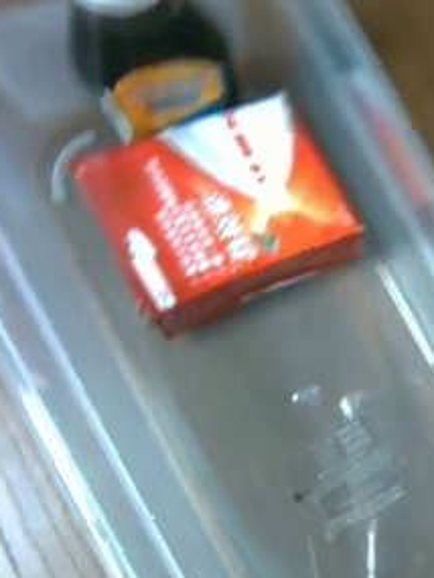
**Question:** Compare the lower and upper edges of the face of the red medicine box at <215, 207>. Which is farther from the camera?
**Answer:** Upper.

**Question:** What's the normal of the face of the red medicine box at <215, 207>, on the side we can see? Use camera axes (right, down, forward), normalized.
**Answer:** x=-0.12, y=-0.30, z=-0.95

